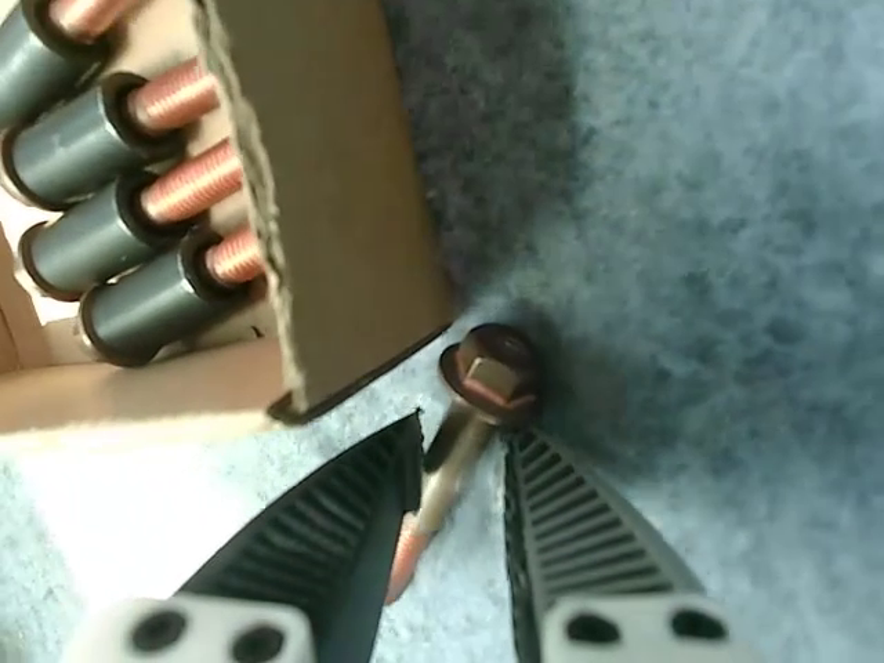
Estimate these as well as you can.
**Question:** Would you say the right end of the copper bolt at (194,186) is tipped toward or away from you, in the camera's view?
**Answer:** toward

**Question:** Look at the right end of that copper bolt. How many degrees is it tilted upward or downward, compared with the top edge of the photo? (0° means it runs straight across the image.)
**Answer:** 30° up

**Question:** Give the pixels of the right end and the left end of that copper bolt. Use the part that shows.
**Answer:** (241,159) and (146,214)

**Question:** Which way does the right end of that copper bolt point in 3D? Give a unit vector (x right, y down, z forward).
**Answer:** x=0.85, y=-0.30, z=-0.42

